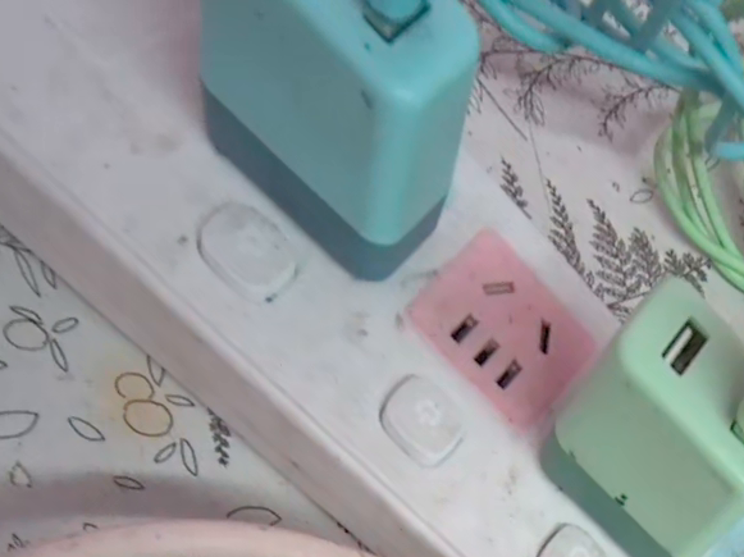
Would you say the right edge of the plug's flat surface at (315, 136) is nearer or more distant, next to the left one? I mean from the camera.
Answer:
Nearer.
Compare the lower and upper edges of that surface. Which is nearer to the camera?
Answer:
Upper.
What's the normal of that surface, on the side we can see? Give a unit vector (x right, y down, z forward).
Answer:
[-0.61, 0.57, -0.55]
